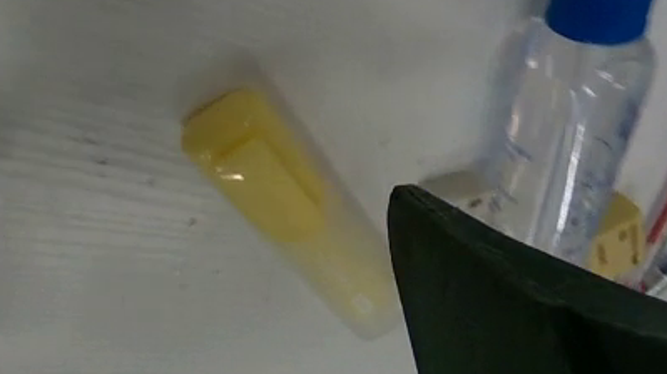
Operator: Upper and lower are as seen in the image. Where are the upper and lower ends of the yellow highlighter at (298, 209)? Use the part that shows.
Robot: (208, 101) and (395, 325)
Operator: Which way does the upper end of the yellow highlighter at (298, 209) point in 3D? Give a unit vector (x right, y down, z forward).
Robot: (-0.38, -0.52, -0.77)
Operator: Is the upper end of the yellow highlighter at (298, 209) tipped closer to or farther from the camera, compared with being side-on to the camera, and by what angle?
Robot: Closer by 53°.
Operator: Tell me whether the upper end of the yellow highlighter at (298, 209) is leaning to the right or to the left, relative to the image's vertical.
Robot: Left.
